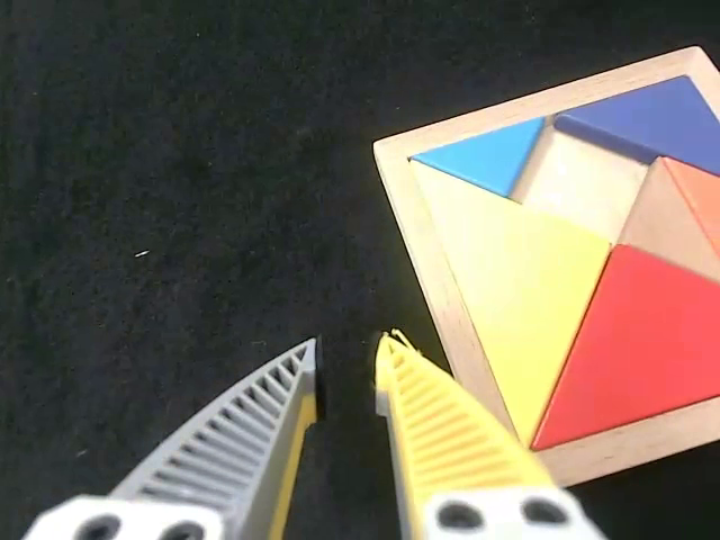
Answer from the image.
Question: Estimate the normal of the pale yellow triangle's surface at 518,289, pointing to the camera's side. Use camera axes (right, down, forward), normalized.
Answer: (-0.07, -0.34, -0.94)

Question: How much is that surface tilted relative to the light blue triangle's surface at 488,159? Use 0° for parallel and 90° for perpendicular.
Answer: 2 degrees

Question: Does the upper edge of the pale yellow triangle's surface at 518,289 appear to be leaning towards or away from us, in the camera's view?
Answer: away

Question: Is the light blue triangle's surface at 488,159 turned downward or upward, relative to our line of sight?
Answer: up

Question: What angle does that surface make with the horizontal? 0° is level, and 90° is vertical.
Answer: 3 degrees

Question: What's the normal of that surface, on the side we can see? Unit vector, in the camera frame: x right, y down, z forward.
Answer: (-0.04, -0.34, -0.94)

